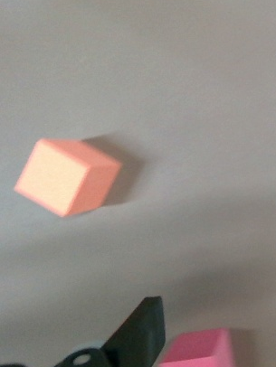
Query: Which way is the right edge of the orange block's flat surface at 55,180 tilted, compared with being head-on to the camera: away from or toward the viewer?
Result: Toward the viewer
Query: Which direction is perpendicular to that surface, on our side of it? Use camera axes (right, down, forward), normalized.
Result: x=-0.40, y=0.11, z=-0.91
